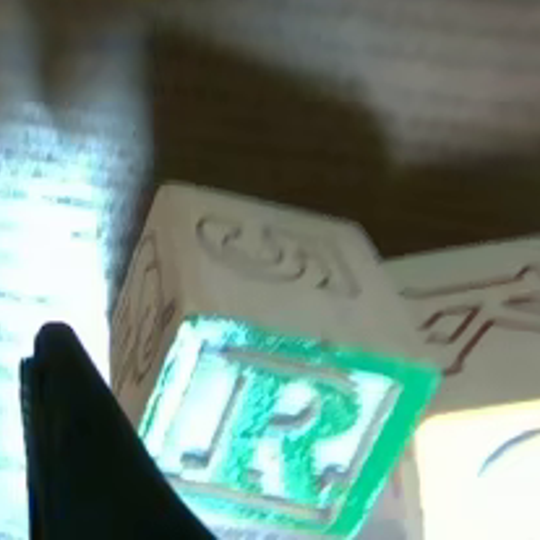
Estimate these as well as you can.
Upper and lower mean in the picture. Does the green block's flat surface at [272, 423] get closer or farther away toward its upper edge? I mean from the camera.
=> closer
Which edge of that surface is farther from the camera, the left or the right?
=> the right edge
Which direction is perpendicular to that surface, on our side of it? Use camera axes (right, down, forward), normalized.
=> [0.18, 0.53, -0.83]
